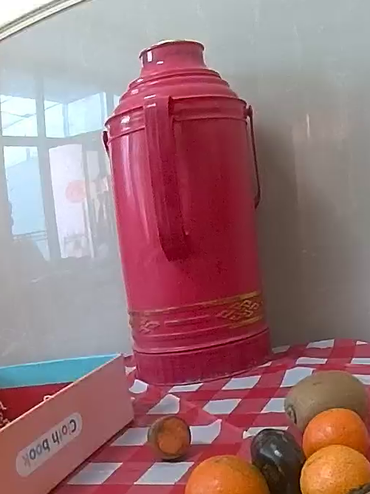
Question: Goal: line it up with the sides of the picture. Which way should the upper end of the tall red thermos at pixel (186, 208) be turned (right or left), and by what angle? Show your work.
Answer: Ends: upper (171, 40); lower (210, 379)
Result: turn it right by 7°

